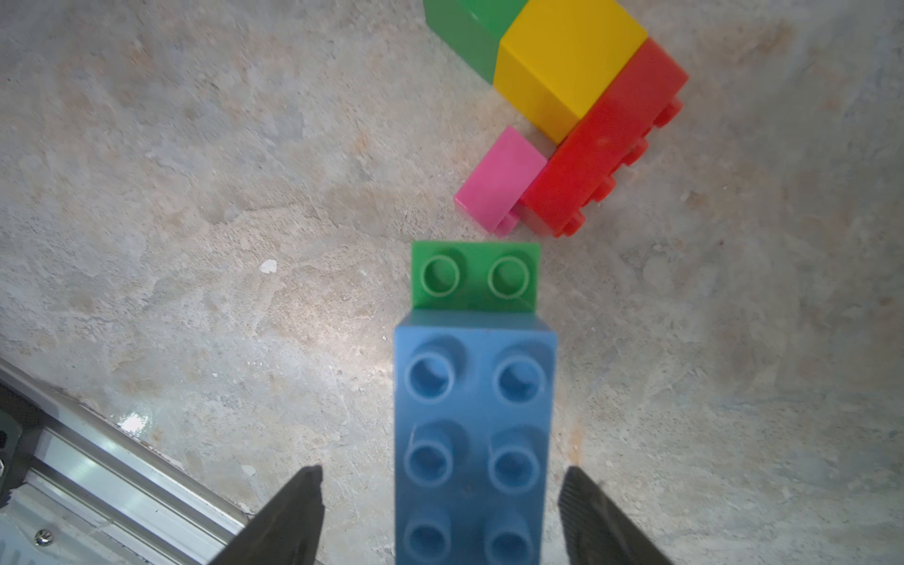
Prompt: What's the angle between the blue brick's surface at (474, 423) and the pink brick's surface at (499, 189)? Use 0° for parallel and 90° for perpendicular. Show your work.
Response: Normal (right, down, forward): (-0.03, 0.05, -1.00)
Other normal: (-0.08, 0.13, -0.99)
Result: 5°

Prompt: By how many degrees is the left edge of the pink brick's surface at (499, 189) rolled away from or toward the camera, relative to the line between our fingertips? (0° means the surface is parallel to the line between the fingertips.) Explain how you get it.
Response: Normal (right, down, forward): (-0.08, 0.13, -0.99)
Line between the fingertips: (1.00, 0.01, 0.03)
Result: away from the camera by 7°

